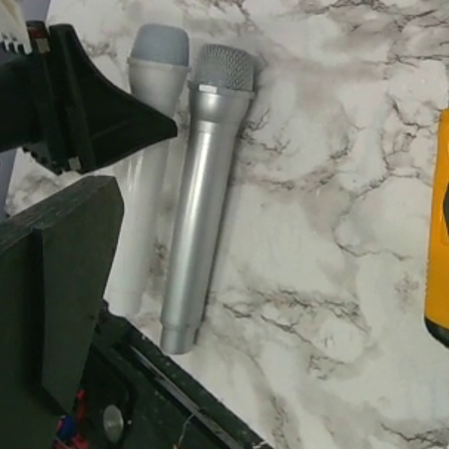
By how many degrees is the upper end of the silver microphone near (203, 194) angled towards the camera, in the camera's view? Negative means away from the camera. 18
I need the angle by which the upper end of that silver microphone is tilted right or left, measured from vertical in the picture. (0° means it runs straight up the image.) Right by 10°.
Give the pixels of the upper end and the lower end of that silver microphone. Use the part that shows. (230, 46) and (174, 354)
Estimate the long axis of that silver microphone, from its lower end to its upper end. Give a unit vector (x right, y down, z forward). x=0.17, y=-0.93, z=-0.32
